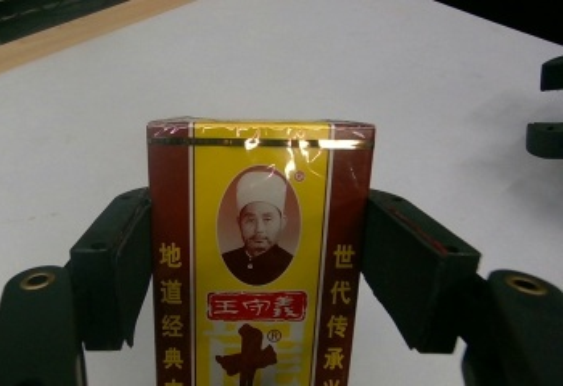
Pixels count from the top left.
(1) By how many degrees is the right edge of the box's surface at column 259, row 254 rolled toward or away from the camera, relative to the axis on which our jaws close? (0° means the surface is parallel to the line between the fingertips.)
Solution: 0°
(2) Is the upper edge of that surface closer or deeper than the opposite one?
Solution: closer
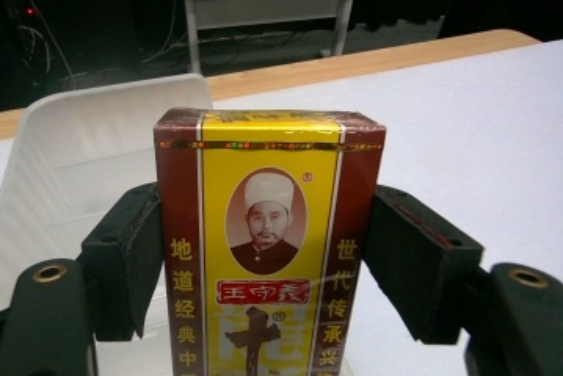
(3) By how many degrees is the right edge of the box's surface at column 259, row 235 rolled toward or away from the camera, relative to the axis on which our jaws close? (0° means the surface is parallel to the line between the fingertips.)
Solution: 1° away
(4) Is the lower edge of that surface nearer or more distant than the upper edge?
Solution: more distant
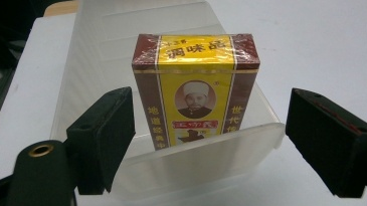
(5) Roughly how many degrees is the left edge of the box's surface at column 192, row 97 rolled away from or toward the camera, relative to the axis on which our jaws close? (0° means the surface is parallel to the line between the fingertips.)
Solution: 1° toward
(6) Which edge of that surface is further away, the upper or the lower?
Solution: lower
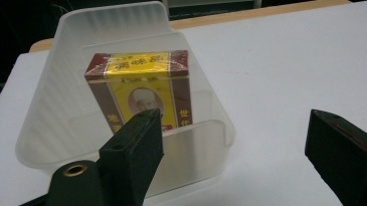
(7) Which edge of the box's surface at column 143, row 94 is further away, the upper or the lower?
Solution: lower
